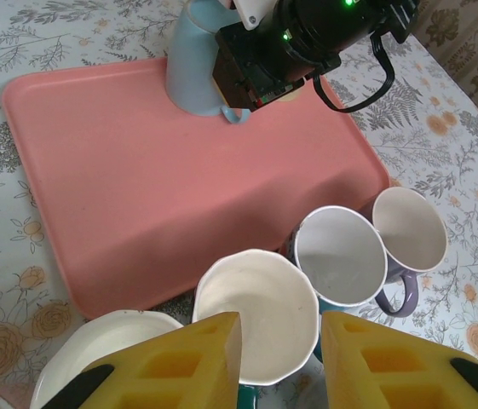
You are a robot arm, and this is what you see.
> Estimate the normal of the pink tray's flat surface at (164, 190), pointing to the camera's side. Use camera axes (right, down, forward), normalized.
x=0.23, y=-0.42, z=-0.88
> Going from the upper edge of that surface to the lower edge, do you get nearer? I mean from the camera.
Yep.
